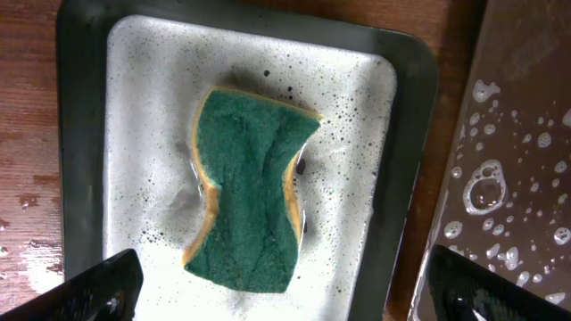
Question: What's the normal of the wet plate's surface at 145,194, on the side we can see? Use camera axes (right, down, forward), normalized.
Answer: x=0.13, y=0.20, z=-0.97

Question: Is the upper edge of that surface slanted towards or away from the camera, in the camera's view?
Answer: towards the camera

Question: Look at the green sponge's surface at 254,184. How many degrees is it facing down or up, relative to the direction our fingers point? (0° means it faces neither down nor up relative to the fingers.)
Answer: up by 18 degrees

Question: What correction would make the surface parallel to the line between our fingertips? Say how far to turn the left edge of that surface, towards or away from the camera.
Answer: turn it away from the camera by 12 degrees

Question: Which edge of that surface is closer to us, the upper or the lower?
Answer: the upper edge

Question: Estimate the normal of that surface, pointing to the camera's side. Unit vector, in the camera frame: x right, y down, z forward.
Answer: x=0.21, y=0.14, z=-0.97

